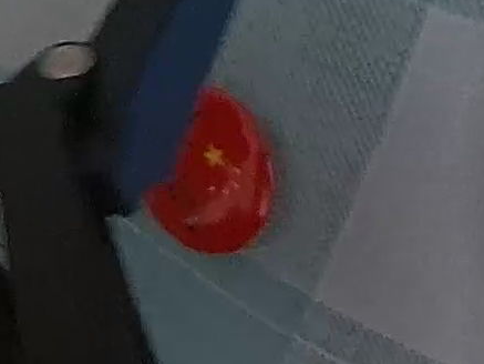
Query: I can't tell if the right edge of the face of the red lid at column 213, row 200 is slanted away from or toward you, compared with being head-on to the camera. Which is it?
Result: toward me
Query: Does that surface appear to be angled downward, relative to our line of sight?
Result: yes
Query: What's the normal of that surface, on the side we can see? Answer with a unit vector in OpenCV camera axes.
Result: x=-0.56, y=0.23, z=-0.80
